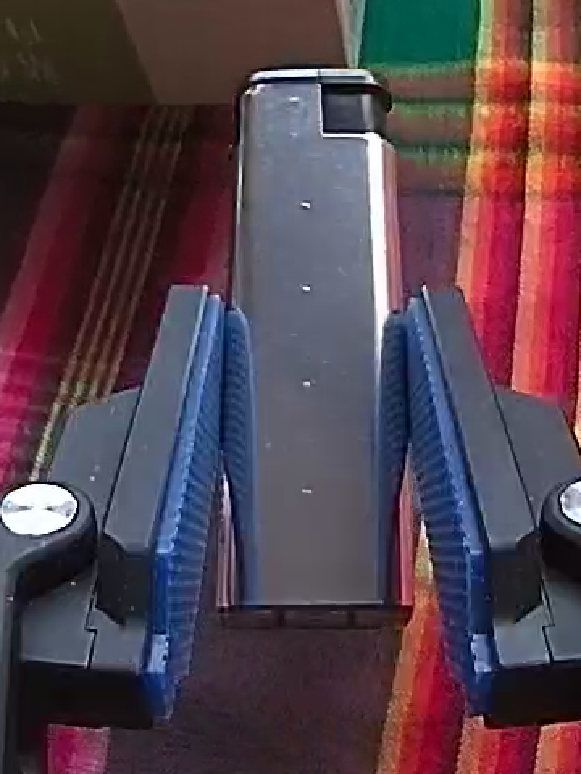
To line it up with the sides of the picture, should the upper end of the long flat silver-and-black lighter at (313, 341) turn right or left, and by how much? turn it 1 degree left
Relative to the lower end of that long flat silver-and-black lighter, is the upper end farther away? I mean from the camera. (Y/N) Y
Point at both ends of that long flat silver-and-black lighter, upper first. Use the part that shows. (317, 68) and (308, 612)
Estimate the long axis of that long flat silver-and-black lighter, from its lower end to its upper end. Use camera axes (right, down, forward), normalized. (0.03, -0.94, 0.33)
